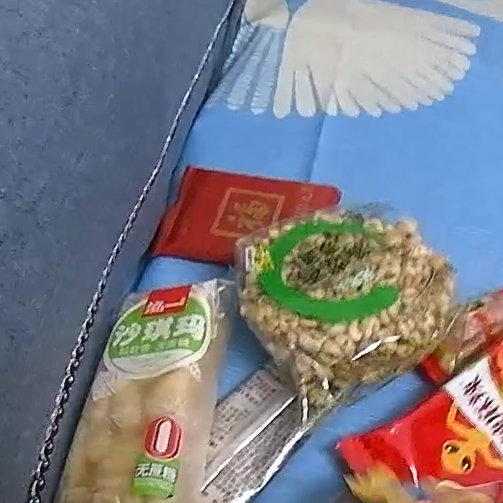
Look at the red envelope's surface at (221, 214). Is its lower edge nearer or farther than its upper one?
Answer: nearer
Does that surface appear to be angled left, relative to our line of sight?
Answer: yep
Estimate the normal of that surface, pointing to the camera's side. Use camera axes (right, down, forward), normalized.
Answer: x=-0.08, y=-0.67, z=-0.74
